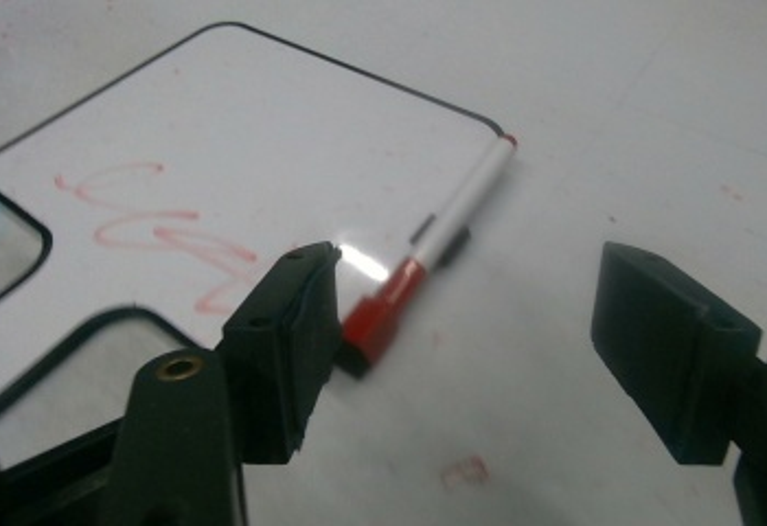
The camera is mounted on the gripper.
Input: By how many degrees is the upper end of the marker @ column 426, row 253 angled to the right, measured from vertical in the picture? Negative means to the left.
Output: 36
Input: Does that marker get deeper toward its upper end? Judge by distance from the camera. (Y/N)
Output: Y
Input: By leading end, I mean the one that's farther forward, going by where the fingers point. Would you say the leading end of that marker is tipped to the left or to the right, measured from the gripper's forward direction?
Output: right
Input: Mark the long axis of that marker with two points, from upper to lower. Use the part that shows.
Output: column 511, row 137 and column 341, row 368
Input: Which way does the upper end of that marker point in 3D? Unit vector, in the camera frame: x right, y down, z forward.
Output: x=0.56, y=-0.71, z=0.44
